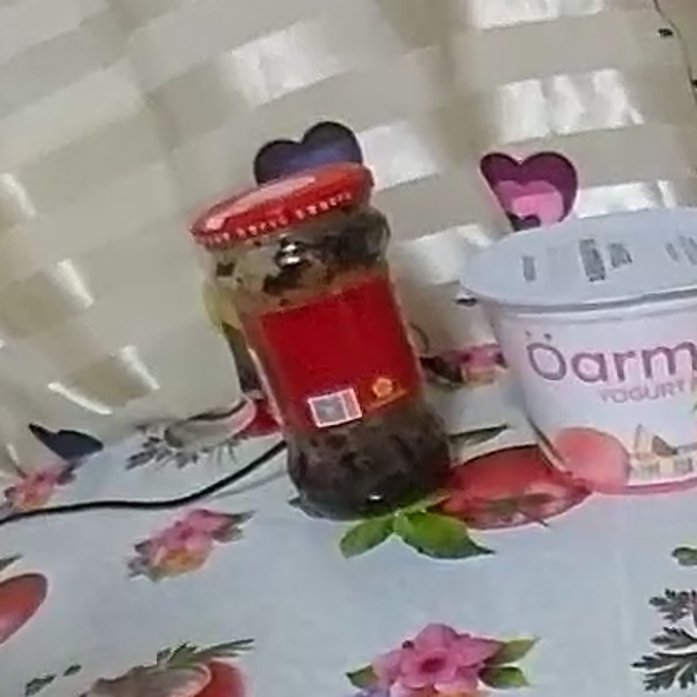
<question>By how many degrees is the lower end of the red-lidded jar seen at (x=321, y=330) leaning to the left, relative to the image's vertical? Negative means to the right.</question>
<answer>-20</answer>
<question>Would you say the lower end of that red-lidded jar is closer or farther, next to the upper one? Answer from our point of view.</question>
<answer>Farther.</answer>
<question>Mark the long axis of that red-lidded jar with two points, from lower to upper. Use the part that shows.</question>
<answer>(x=387, y=510) and (x=254, y=153)</answer>
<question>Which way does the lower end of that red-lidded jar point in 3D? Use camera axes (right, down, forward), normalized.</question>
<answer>(0.31, 0.90, 0.31)</answer>
